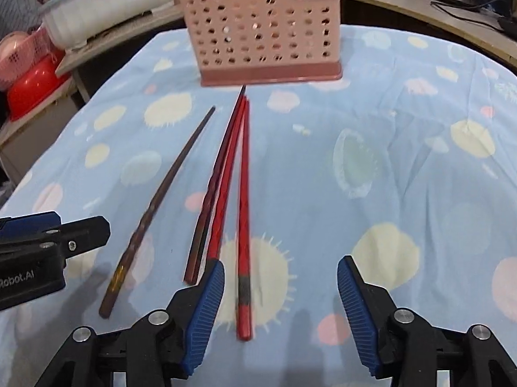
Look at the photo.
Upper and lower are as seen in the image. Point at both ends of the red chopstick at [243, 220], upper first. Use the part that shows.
[247, 99] and [245, 340]
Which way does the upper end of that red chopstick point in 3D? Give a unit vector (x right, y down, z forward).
[-0.02, -0.76, 0.65]
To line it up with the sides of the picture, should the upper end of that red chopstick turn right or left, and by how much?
0 degrees
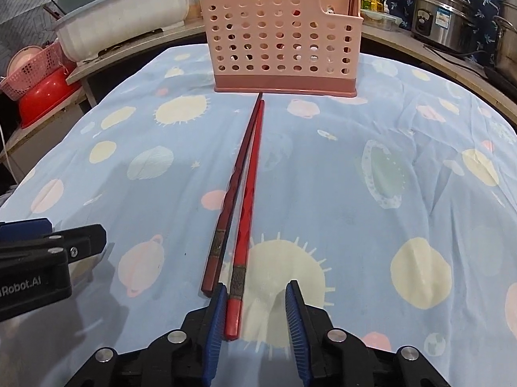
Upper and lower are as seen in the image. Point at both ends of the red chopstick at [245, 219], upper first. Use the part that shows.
[262, 99] and [231, 340]
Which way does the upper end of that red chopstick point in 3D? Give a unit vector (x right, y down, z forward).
[0.07, -0.72, 0.69]
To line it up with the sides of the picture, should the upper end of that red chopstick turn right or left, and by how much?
Turn it left by 7 degrees
